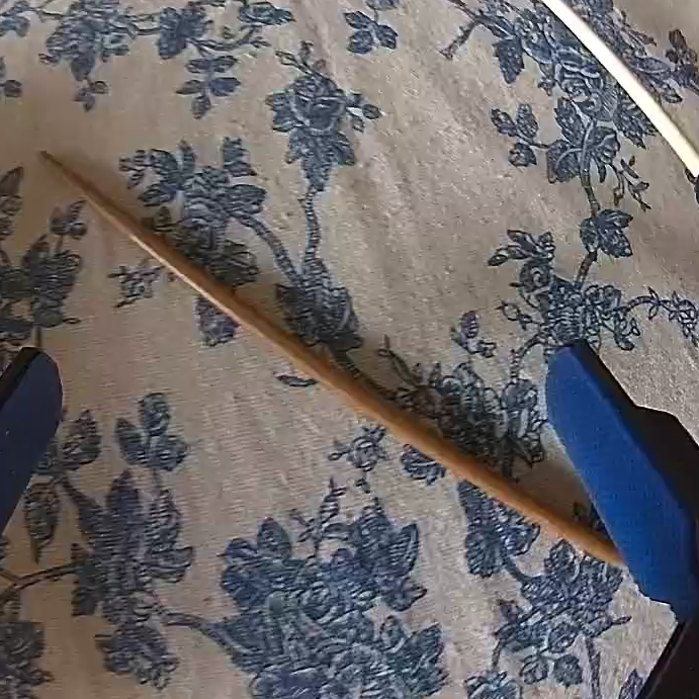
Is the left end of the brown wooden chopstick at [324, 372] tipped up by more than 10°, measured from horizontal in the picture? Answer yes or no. Yes
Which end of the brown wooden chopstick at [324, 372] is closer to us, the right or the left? Right
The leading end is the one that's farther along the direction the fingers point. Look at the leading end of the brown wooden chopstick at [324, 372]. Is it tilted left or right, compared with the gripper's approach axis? Left
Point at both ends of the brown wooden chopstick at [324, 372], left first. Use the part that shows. [41, 153] and [622, 560]
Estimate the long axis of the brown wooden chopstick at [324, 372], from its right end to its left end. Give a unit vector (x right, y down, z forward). x=-0.82, y=-0.57, z=0.11
